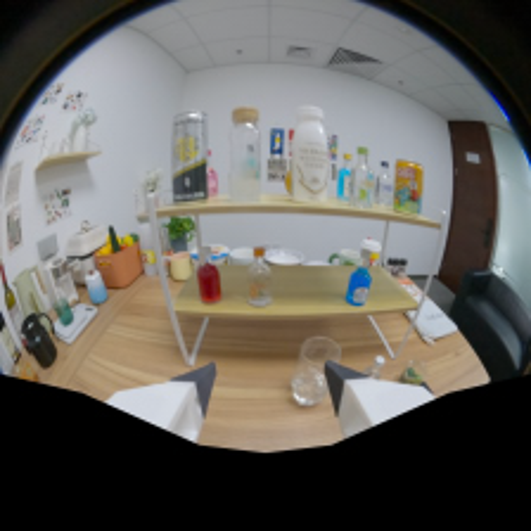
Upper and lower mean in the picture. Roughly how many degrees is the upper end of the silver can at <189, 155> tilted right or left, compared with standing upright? Right by 1 deg.
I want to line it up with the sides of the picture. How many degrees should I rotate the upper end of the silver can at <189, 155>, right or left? Turn it left by 1 deg.
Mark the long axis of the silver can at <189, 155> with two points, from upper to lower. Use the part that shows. <191, 111> and <190, 200>
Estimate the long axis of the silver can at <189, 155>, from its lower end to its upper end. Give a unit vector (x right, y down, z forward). x=0.03, y=-0.91, z=-0.41
